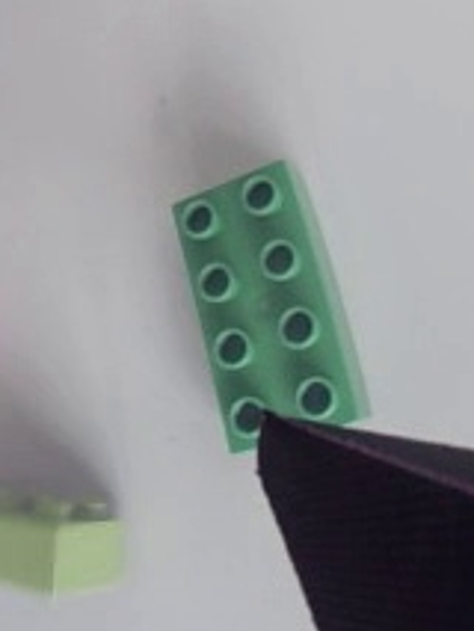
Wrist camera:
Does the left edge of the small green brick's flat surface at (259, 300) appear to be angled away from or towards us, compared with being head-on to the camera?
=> away
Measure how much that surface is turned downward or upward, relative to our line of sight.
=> up by 7°
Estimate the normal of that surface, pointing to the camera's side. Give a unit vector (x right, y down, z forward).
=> (-0.34, -0.10, -0.93)
